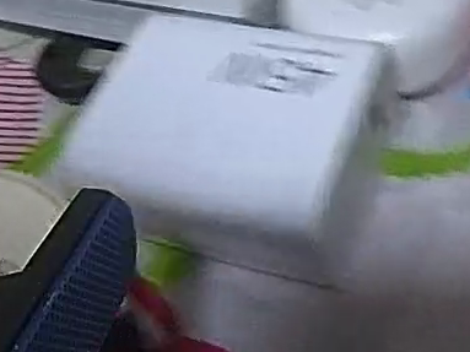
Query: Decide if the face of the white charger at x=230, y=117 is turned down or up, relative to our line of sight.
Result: up
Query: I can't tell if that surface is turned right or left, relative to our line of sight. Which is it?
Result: left
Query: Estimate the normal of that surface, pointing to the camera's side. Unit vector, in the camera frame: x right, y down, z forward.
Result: x=-0.28, y=-0.54, z=-0.80
